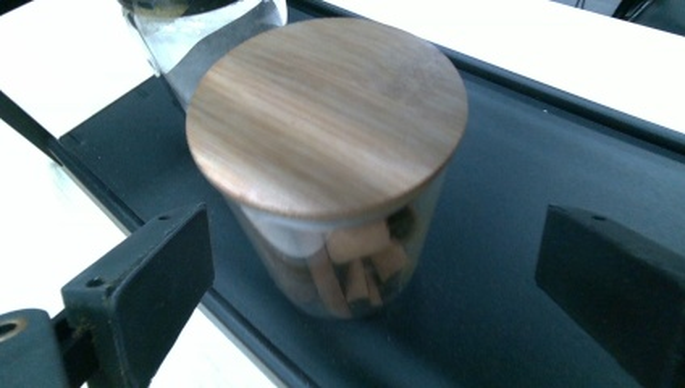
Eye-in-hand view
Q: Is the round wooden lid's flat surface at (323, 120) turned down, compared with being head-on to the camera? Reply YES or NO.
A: NO
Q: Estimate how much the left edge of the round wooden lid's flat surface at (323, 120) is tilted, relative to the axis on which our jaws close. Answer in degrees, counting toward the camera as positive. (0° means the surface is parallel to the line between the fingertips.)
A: -4
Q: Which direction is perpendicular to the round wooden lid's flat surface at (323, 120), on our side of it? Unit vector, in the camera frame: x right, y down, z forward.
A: [-0.07, -0.55, -0.83]
